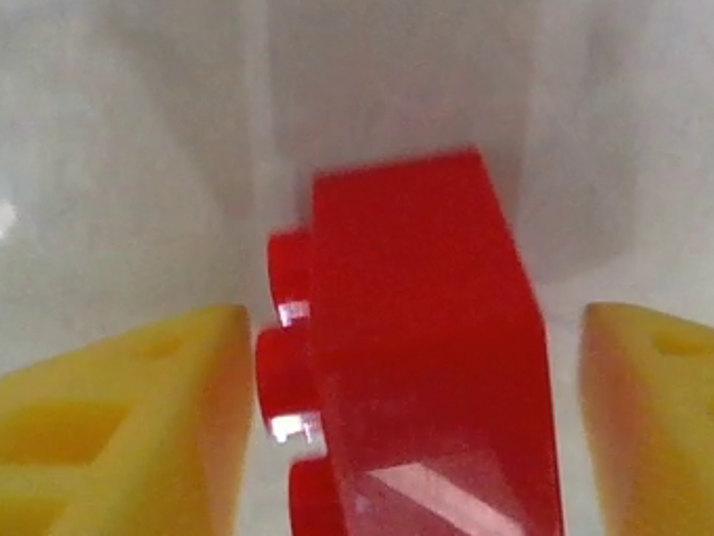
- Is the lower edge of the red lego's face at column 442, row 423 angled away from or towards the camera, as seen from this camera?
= Away from the camera
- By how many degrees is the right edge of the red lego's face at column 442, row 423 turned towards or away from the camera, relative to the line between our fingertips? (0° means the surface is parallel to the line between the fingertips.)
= 4° away from the camera
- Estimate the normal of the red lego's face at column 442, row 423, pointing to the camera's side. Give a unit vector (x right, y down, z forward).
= [0.02, 0.53, -0.85]
